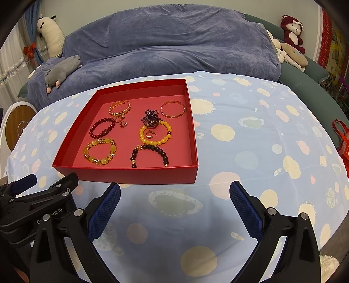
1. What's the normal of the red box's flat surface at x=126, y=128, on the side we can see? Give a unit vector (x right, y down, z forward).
x=-0.05, y=-0.64, z=-0.77
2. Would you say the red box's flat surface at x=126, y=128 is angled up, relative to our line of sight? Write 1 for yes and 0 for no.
1
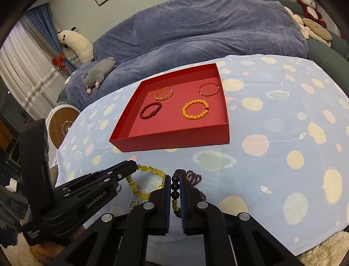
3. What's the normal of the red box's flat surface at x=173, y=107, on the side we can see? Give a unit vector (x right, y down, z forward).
x=-0.35, y=-0.61, z=-0.71
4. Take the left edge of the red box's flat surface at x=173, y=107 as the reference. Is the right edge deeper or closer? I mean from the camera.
closer
